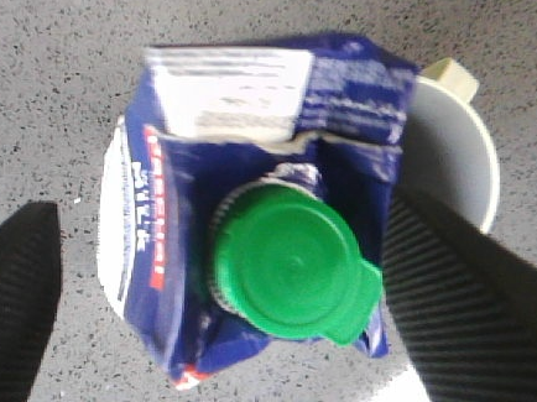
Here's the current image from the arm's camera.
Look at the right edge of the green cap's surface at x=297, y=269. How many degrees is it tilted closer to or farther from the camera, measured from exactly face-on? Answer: Farther from the camera by 15 deg.
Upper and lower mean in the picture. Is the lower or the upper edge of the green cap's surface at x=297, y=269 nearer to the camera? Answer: The upper edge.
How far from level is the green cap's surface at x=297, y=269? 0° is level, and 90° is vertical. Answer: 8 deg.
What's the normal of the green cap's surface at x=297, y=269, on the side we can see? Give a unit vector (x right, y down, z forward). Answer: [0.21, 0.09, -0.97]
